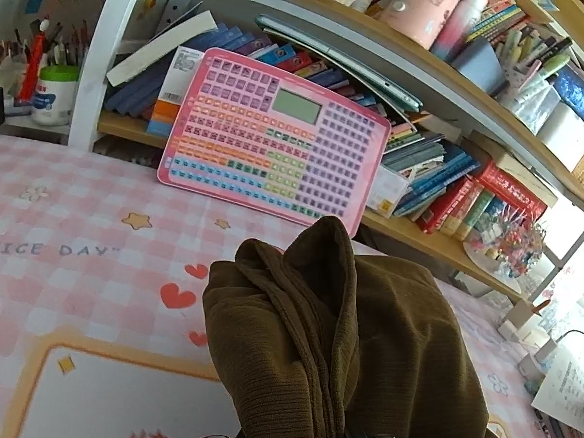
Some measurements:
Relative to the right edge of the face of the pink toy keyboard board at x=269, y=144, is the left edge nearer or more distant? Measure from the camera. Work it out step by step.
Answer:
Normal (right, down, forward): (0.31, 0.07, -0.95)
Result: nearer
